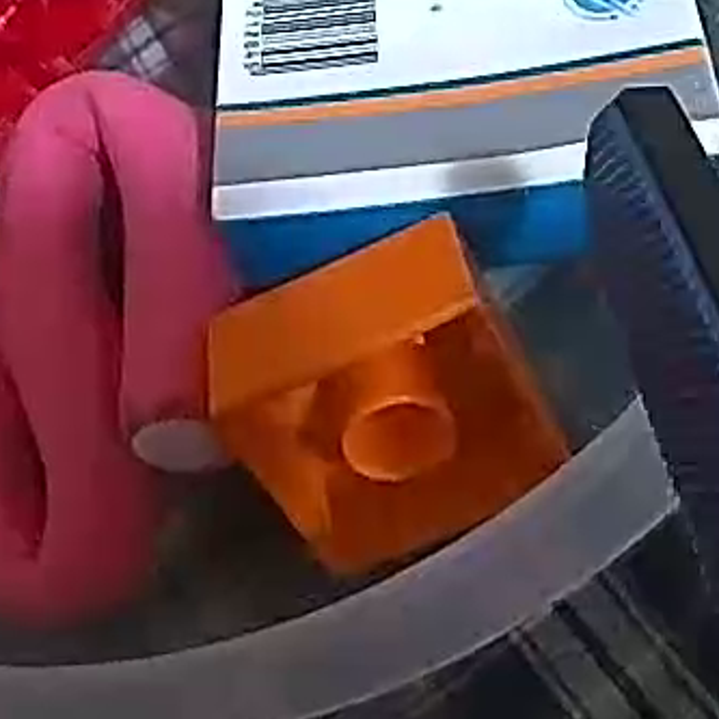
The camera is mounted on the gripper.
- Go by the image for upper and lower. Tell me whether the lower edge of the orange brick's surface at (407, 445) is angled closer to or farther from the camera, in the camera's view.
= Farther from the camera
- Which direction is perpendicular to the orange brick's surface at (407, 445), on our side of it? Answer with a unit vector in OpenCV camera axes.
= (0.10, 0.58, -0.81)
